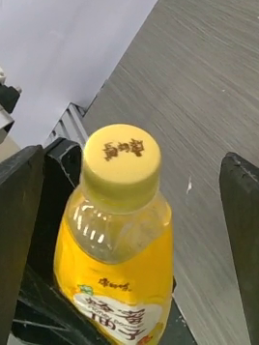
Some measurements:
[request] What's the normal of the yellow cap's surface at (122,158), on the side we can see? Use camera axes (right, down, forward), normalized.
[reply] (0.03, -0.43, -0.90)
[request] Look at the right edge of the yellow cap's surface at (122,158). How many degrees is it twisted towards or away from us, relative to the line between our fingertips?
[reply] Away by 2 degrees.
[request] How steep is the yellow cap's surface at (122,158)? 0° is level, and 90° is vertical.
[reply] 52 degrees.
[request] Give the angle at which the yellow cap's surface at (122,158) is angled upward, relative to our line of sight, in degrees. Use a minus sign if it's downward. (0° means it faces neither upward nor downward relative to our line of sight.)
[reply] 27
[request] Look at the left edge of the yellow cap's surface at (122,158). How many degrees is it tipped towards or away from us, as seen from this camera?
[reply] Towards by 1 degree.
